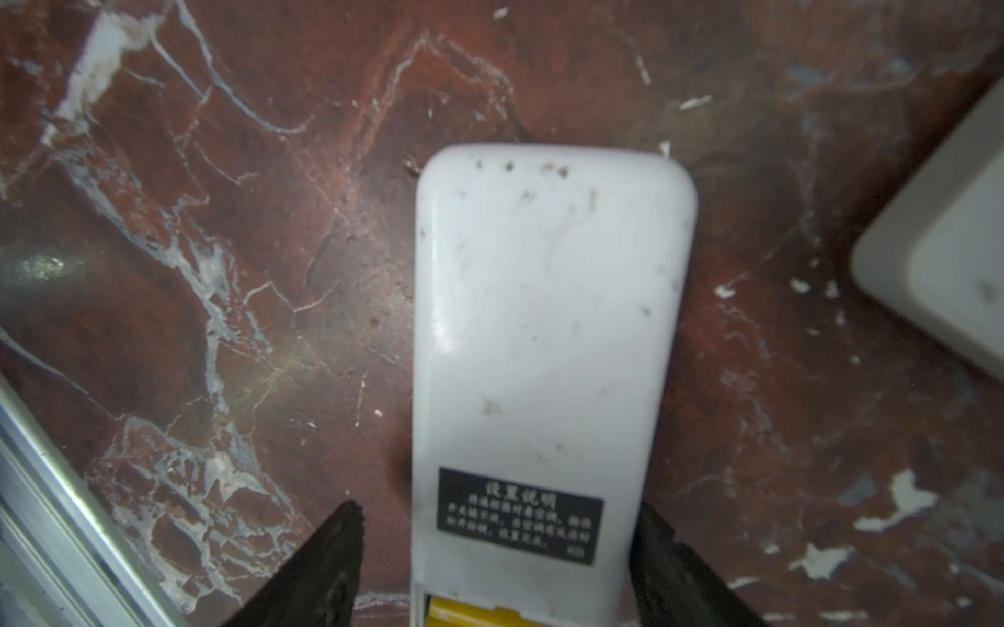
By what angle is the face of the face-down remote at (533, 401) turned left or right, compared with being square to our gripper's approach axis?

Left by 10°.

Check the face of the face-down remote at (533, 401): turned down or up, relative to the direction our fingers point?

Up.

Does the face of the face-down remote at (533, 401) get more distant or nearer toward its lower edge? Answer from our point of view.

More distant.

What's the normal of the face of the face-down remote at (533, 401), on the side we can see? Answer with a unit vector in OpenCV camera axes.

x=-0.13, y=0.21, z=-0.97

